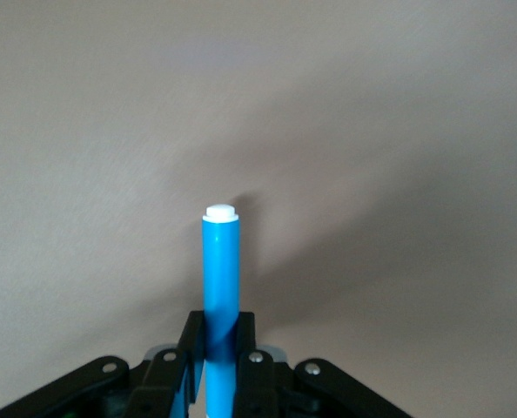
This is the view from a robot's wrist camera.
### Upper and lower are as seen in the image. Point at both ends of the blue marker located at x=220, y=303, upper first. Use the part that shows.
x=221, y=205 and x=220, y=417

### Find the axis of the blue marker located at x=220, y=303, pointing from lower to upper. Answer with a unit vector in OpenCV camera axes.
x=0.02, y=-0.99, z=-0.17

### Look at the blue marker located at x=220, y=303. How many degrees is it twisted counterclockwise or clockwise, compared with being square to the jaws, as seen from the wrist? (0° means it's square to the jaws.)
2° CW

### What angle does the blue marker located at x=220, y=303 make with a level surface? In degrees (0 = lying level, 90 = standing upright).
1°

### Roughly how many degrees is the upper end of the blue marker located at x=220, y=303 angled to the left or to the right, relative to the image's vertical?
0°

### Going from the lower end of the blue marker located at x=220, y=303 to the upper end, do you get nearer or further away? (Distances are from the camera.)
nearer

